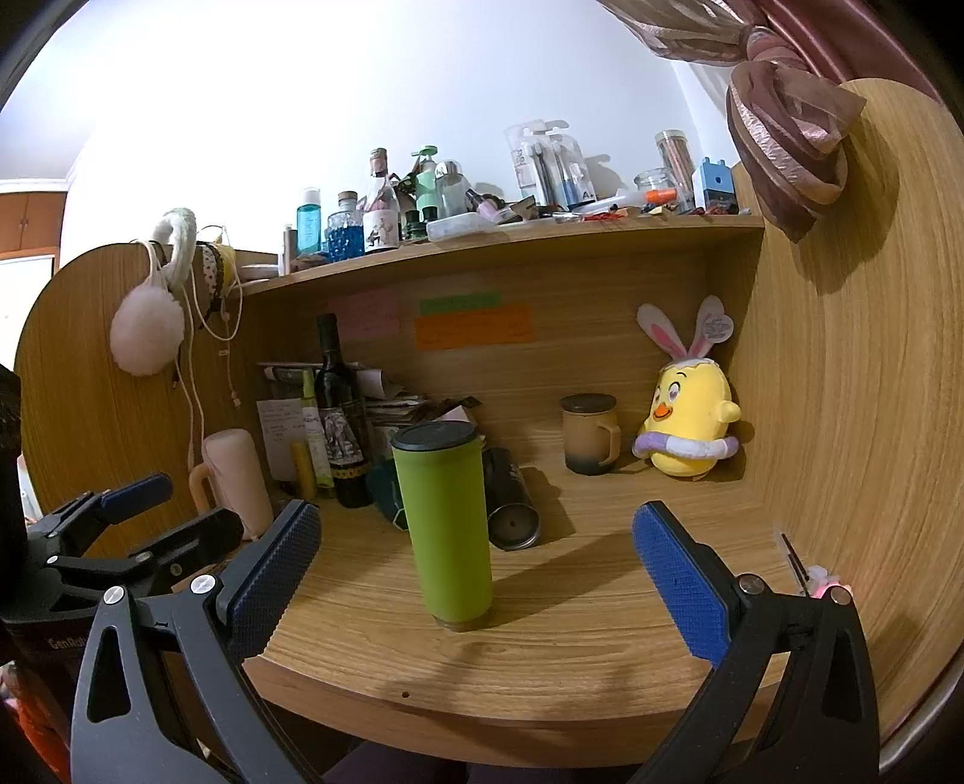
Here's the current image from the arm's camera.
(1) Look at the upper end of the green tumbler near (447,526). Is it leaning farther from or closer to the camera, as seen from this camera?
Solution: closer
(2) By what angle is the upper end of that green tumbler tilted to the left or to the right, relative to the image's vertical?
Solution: 9° left
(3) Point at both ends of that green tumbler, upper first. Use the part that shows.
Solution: (432,422) and (466,629)
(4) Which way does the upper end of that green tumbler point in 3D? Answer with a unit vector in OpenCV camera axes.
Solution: x=-0.10, y=-0.97, z=-0.21
